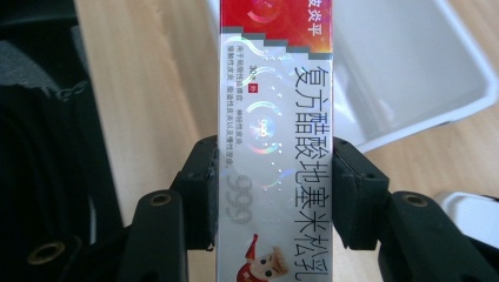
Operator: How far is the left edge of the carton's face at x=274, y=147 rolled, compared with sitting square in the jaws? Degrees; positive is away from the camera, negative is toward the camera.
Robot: 2
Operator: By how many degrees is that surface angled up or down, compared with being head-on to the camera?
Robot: 2° up.
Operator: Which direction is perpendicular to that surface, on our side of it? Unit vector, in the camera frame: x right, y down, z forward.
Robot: [-0.03, -0.05, -1.00]
